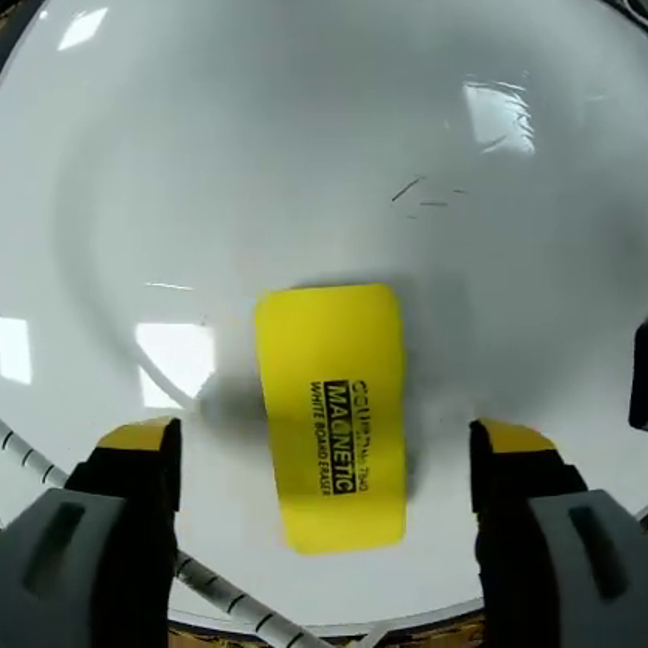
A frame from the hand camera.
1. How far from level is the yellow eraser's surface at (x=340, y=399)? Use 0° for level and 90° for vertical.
4 deg
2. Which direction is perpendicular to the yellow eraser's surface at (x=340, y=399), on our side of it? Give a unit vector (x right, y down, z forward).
[-0.01, -0.01, -1.00]
